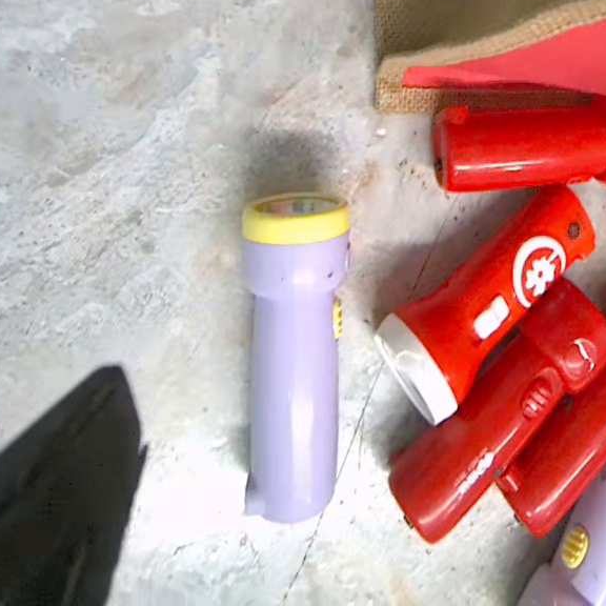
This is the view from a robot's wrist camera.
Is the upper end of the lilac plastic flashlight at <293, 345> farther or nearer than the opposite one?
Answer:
Nearer.
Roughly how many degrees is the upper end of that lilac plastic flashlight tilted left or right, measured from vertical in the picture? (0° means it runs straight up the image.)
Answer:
1° right.
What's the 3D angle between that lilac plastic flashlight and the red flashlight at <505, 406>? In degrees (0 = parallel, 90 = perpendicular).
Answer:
52°.
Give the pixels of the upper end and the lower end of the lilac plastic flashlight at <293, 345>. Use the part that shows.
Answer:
<295, 193> and <292, 523>
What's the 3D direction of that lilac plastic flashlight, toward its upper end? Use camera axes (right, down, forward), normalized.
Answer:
[-0.03, -0.90, -0.43]
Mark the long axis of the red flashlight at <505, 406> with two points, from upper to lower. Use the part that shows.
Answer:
<593, 304> and <407, 520>
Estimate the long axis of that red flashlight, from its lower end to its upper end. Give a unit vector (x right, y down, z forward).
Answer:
[0.75, -0.65, -0.12]
